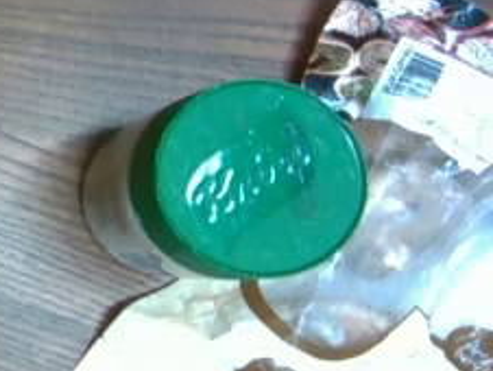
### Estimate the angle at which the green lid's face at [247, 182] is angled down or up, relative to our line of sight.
Up by 8°

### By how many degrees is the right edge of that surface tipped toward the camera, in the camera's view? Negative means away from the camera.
-27

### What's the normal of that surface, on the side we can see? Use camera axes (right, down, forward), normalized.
[0.45, -0.12, -0.88]

